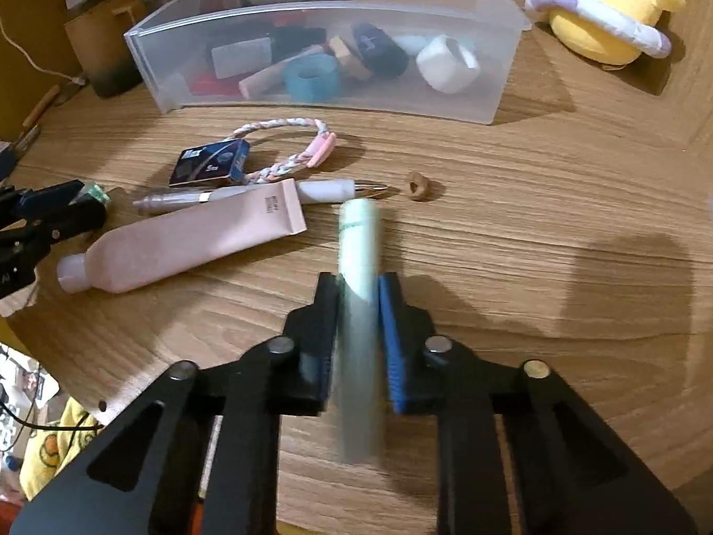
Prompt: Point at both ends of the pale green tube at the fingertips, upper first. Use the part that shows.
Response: 359,199 and 358,464

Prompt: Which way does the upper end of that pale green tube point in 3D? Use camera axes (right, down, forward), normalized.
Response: (0.00, -0.94, 0.33)

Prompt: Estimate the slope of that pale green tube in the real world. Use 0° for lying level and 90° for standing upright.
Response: 6 deg

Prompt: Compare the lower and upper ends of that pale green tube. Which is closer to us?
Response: Lower

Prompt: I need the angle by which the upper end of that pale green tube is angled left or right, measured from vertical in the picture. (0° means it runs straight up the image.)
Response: 0 deg

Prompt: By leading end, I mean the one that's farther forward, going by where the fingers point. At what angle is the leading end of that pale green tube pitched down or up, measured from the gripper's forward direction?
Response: Up by 45 deg

